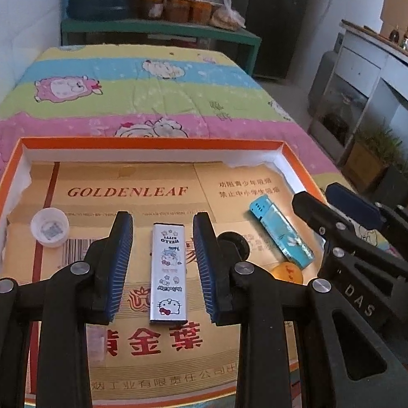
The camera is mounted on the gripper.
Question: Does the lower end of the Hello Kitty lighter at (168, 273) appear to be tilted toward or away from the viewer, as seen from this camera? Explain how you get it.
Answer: Ends: lower (168, 324); upper (168, 222)
Axis, upper to lower (right, down, forward): [0.10, 0.81, -0.57]
Result: Toward

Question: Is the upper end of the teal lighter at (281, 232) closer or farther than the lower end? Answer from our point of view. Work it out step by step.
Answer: Ends: upper (255, 198); lower (307, 266)
Axis, lower to upper (right, down, forward): [-0.51, -0.75, 0.42]
Result: Farther

